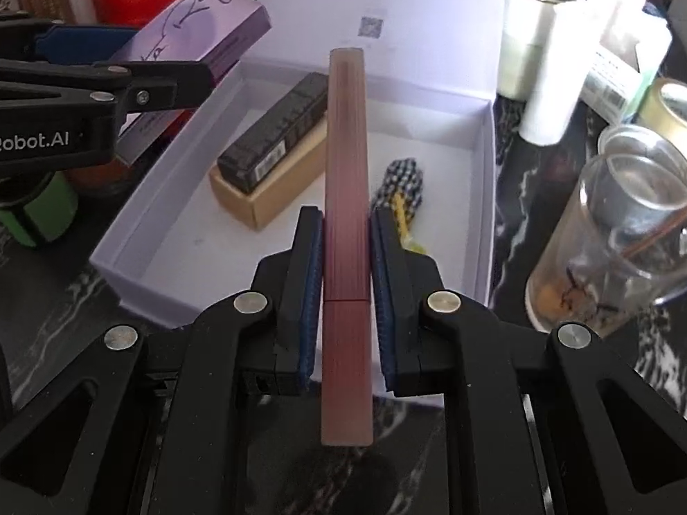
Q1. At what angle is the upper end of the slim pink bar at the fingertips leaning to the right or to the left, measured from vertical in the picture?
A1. left by 1 deg

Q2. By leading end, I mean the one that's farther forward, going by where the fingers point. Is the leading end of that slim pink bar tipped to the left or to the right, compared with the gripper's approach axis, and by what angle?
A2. left by 1 deg

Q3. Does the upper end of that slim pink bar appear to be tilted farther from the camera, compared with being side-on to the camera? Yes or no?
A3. yes

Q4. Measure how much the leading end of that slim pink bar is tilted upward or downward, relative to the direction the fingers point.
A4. up by 35 deg

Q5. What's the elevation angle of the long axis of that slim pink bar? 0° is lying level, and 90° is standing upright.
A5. 11 deg

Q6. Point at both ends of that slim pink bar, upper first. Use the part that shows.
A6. x=344, y=48 and x=348, y=445

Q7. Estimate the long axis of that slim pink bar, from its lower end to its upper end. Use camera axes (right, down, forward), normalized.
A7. [-0.01, -0.94, 0.33]

